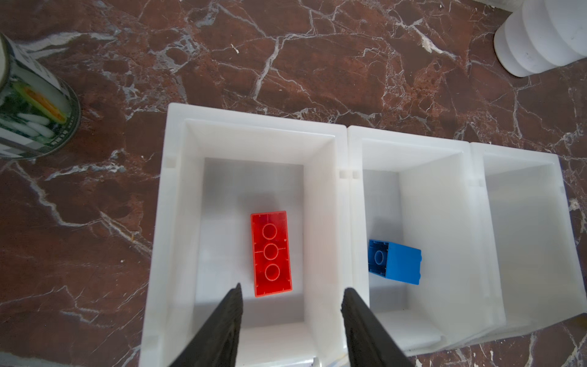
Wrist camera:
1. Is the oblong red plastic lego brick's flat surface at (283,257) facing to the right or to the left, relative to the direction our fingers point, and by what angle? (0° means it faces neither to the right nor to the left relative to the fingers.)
Right by 14 degrees.
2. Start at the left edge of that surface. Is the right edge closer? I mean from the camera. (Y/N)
N
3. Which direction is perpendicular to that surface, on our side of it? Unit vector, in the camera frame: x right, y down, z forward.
x=0.21, y=-0.17, z=-0.96
